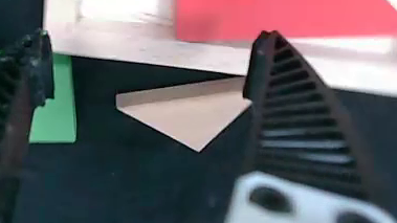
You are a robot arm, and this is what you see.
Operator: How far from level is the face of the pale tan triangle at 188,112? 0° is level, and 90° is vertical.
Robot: 2°.
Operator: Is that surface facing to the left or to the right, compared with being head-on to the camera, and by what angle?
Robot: 13° right.
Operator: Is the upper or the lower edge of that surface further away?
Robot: Lower.
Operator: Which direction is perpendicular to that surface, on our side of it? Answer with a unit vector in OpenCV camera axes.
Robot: (0.17, 0.71, -0.68)
